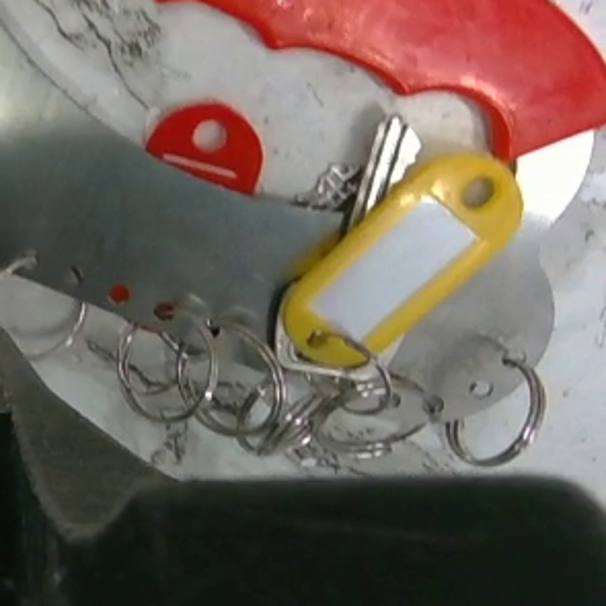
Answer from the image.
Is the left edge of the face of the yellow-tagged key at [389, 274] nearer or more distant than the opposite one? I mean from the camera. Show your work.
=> Normal (right, down, forward): x=0.19, y=0.44, z=-0.88
Result: Nearer.
